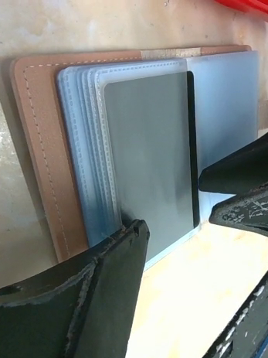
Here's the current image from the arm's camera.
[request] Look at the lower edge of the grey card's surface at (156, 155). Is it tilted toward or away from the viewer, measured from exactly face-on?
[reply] Away.
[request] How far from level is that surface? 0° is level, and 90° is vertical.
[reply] 4 degrees.
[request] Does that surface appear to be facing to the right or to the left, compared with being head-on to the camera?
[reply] Right.
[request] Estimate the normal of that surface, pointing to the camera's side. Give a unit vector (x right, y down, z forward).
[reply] x=0.68, y=0.19, z=-0.71
